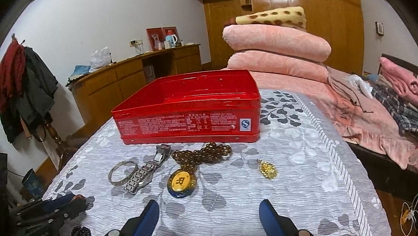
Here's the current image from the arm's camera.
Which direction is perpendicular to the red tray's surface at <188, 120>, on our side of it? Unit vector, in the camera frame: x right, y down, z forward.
[-0.14, 0.45, -0.88]
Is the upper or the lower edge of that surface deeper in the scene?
lower
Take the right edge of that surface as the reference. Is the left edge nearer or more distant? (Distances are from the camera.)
more distant
